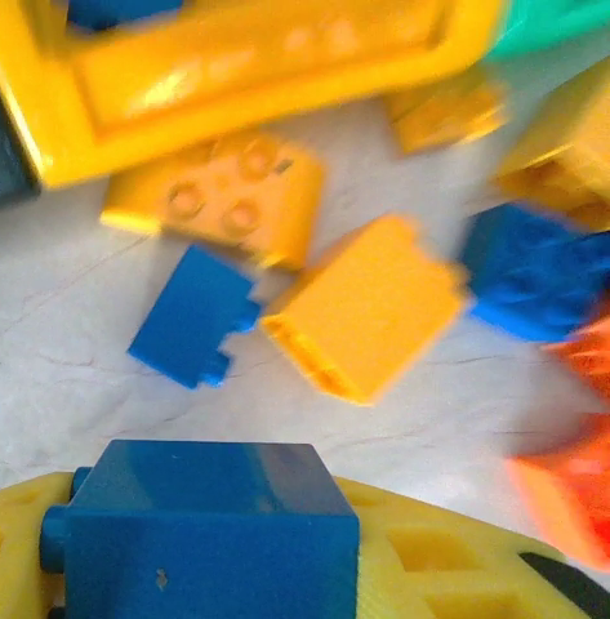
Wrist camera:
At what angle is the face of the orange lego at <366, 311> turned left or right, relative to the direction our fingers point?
right by 4°
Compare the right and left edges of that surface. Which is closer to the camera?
left
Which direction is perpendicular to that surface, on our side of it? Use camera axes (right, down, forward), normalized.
x=0.28, y=-0.05, z=-0.96
